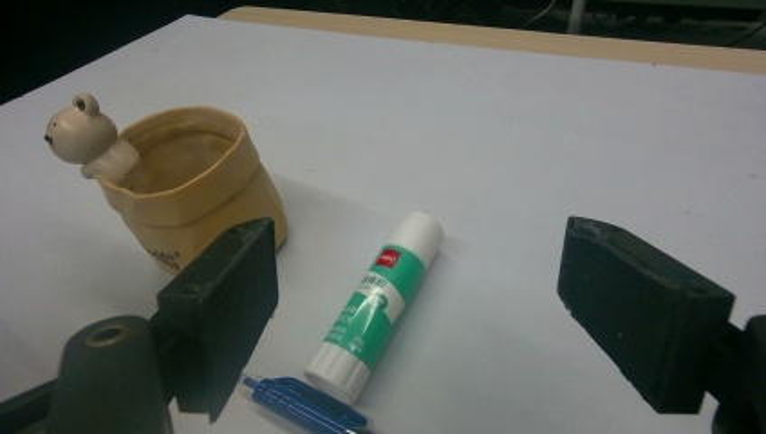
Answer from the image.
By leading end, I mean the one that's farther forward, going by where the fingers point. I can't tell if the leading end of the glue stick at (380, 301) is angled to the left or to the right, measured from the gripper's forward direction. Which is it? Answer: Right.
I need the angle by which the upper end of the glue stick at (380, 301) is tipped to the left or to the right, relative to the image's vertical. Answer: Right by 29 degrees.
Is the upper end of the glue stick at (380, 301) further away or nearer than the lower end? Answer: Further away.
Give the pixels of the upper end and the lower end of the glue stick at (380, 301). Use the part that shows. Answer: (428, 215) and (328, 394)
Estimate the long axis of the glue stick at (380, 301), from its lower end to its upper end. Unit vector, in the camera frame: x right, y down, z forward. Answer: x=0.45, y=-0.69, z=0.56
